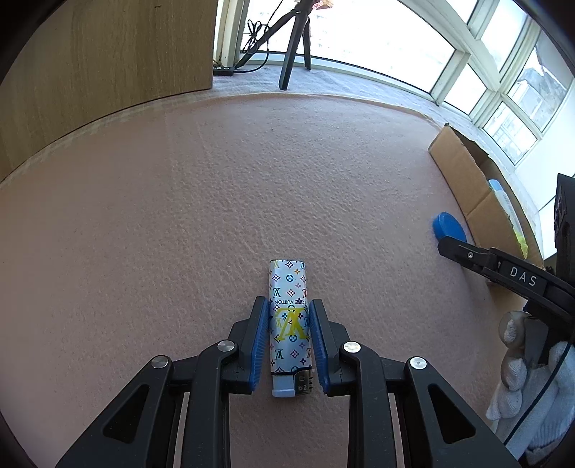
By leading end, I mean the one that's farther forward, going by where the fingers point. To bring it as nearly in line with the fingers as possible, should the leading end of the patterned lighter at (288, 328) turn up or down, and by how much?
turn it 46 degrees down
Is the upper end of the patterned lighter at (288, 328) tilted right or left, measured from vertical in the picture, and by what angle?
2 degrees left
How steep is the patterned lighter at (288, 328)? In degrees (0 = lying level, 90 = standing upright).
0 degrees
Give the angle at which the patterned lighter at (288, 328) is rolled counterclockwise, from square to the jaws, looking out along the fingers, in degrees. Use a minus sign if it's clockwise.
3
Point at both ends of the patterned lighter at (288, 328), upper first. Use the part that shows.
(286, 259) and (291, 396)
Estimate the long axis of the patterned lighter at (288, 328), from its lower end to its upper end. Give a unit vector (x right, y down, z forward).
[-0.04, -0.85, 0.52]
